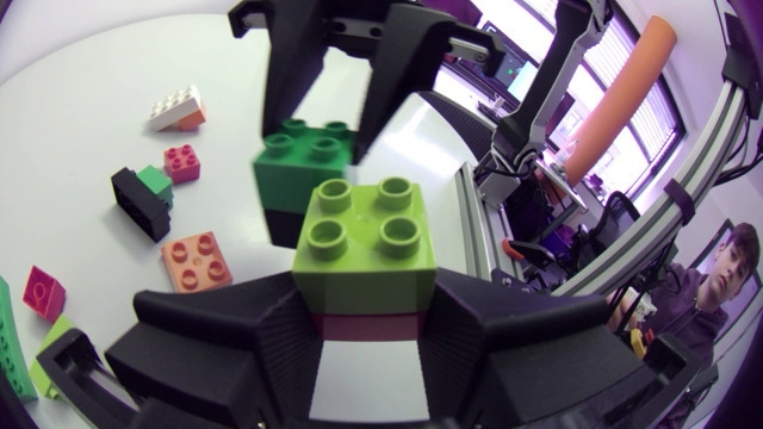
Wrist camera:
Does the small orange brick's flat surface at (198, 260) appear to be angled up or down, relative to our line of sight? Up
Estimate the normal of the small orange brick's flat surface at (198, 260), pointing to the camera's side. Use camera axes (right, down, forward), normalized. (0.56, -0.58, -0.59)
